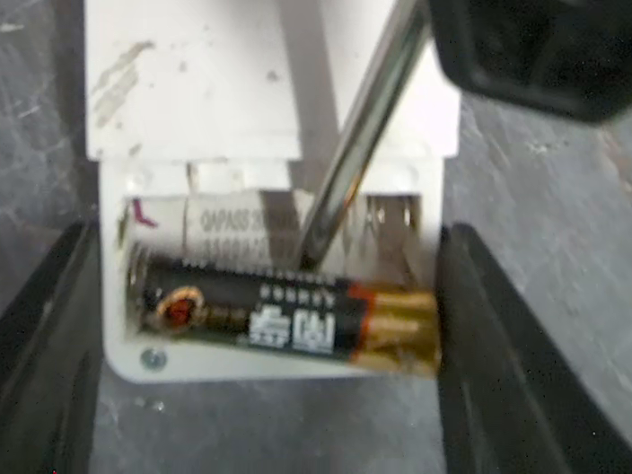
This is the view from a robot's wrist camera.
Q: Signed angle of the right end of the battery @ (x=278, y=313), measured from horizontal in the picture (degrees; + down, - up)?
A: 8
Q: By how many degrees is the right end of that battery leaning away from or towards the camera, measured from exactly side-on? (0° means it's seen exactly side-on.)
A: 0 deg.
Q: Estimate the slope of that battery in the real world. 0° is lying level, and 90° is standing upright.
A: 8 deg.
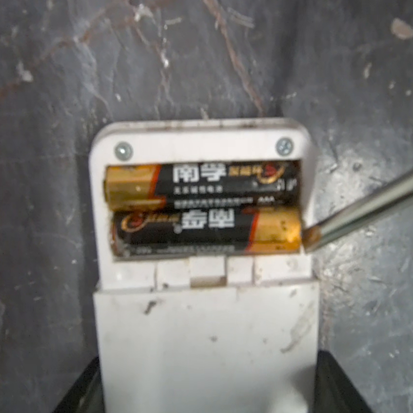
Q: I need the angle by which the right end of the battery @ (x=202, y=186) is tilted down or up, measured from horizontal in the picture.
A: Up by 2 deg.
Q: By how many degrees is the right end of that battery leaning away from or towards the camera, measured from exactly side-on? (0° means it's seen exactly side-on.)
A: Away by 4 deg.
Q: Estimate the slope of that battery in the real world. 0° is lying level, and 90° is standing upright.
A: 2 deg.
